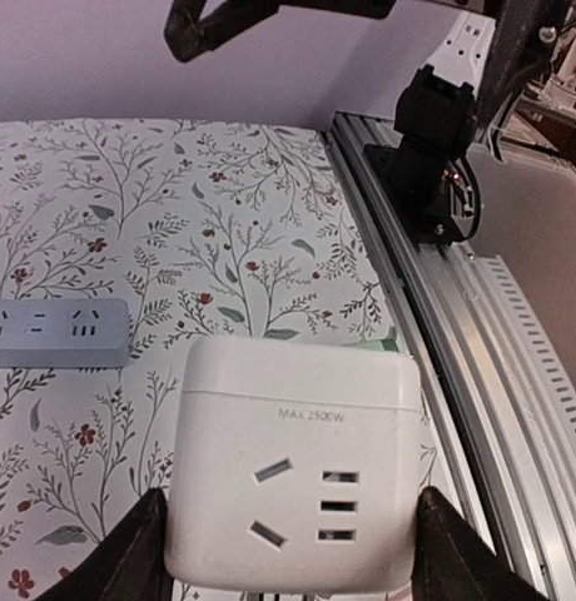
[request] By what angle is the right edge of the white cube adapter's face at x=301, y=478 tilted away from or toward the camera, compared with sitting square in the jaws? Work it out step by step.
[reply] Normal (right, down, forward): (0.09, -0.38, -0.92)
Line between the fingertips: (1.00, 0.00, -0.01)
Result: 5 degrees away from the camera
